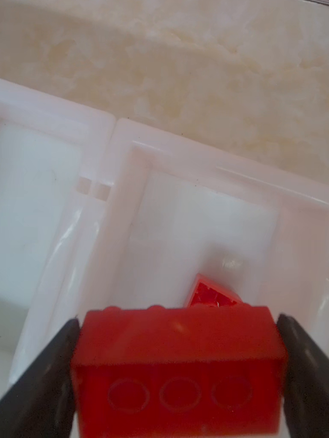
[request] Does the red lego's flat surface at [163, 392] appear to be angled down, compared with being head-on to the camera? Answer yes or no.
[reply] Yes
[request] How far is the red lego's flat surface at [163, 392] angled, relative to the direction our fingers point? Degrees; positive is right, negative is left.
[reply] 6
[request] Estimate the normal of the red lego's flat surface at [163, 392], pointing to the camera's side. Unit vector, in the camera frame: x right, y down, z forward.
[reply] [0.06, 0.32, -0.94]
